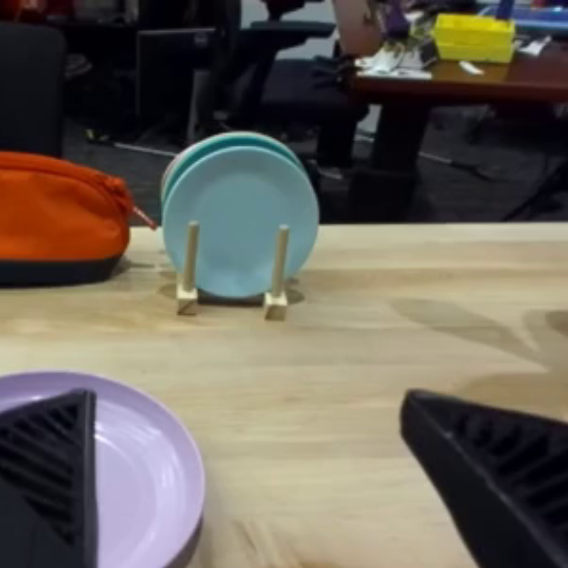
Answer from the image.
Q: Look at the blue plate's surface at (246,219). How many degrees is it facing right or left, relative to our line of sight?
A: 6 degrees right
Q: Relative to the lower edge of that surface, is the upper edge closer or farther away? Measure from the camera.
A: Closer
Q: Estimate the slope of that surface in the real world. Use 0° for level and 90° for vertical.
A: 80 degrees
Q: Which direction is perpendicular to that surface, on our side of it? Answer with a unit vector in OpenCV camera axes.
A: [0.15, 0.36, -0.92]
